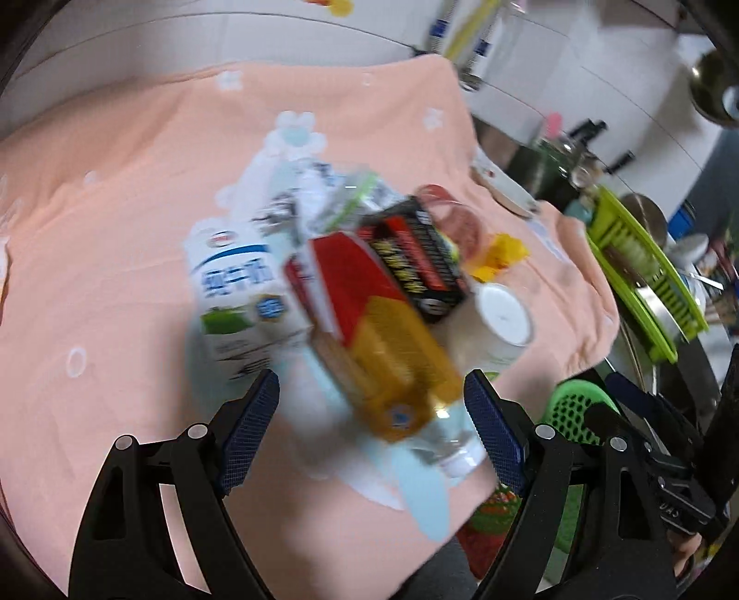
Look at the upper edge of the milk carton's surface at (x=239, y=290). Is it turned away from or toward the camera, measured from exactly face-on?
away from the camera
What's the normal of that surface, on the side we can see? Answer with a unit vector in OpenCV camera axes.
x=0.31, y=-0.59, z=-0.75
